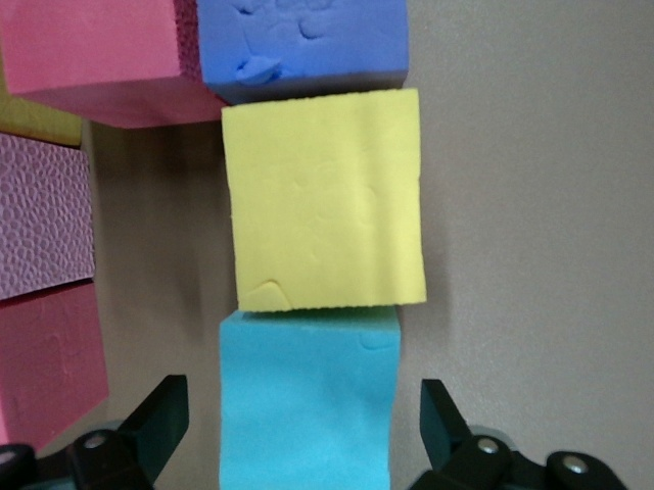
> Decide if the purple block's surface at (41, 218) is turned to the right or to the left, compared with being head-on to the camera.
Right.
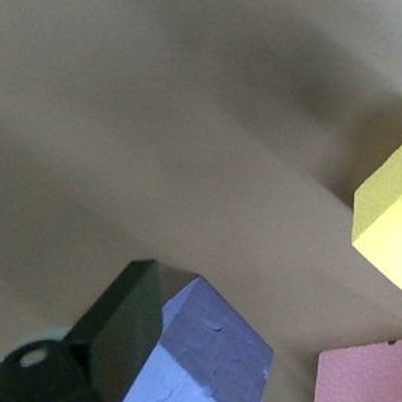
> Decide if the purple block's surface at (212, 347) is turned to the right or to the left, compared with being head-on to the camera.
Right.
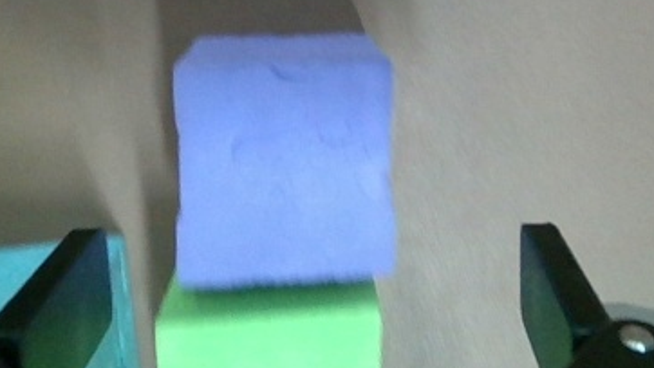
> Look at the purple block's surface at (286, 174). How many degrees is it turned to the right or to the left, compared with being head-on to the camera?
Right by 3 deg.
